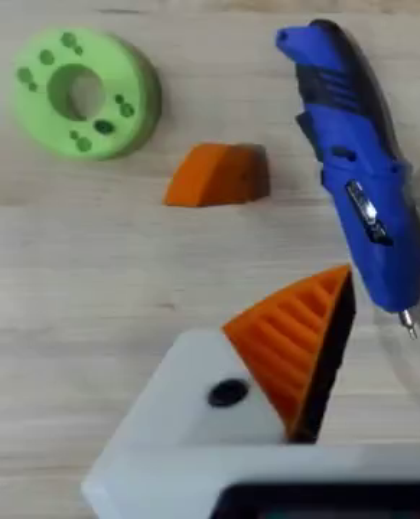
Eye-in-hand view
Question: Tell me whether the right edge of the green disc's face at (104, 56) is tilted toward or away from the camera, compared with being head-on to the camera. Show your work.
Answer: Normal (right, down, forward): (-0.40, 0.14, -0.90)
Result: toward the camera

